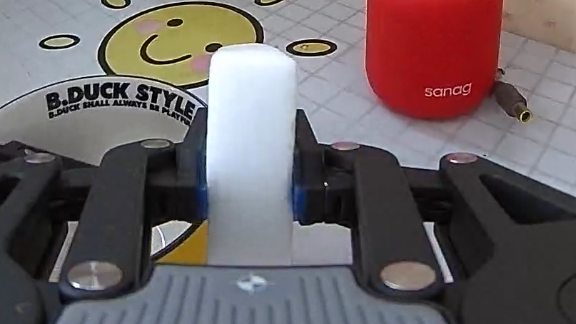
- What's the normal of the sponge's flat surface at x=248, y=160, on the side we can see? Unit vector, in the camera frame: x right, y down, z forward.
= (0.09, 0.17, -0.98)
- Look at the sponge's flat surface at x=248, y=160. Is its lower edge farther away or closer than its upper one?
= Farther away
